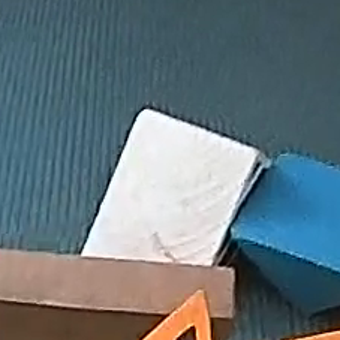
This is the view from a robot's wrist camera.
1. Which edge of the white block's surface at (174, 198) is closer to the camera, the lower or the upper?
Lower.
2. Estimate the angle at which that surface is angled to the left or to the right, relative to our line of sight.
16° left.
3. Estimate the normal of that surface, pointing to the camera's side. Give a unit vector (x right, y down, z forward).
(-0.28, -0.19, -0.94)
